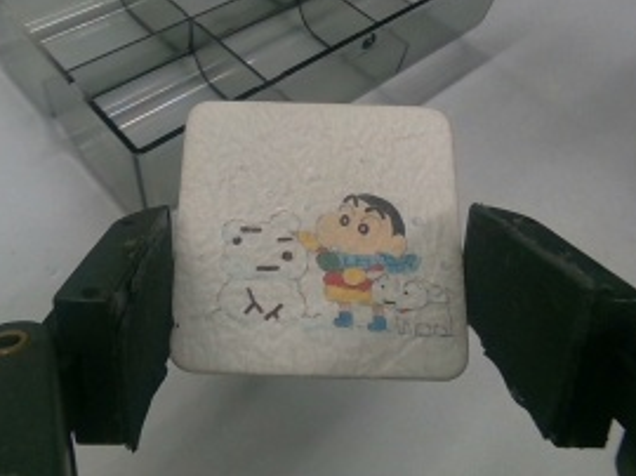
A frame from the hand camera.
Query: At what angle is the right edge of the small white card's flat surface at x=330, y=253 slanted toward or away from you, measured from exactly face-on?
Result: away from me by 7°
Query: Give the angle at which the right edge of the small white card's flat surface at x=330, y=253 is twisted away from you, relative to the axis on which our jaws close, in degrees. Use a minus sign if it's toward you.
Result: 0
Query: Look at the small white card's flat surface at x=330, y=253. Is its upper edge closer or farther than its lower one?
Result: farther
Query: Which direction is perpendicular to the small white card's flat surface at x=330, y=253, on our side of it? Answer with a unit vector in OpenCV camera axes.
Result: (0.10, -0.26, -0.96)
